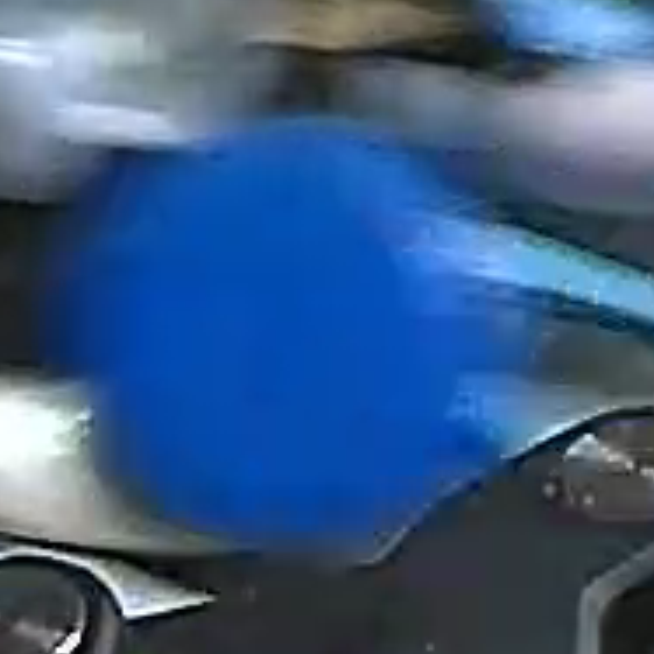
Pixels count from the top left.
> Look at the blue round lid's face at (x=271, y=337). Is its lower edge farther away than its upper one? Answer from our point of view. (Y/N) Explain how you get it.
Normal (right, down, forward): (-0.11, -0.18, -0.98)
Result: N
